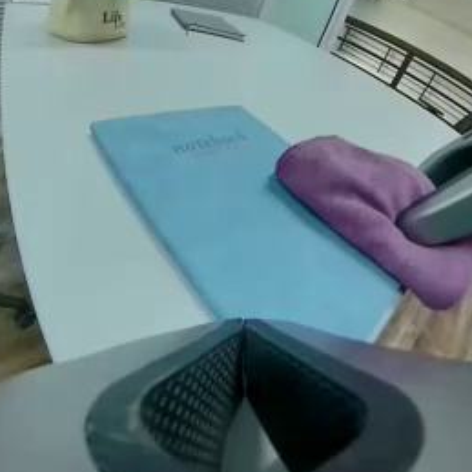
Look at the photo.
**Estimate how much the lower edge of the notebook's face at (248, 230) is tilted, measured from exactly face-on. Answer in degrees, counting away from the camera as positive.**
-40

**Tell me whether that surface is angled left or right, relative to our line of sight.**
right

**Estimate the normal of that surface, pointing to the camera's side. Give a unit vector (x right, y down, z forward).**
x=0.28, y=-0.59, z=-0.76

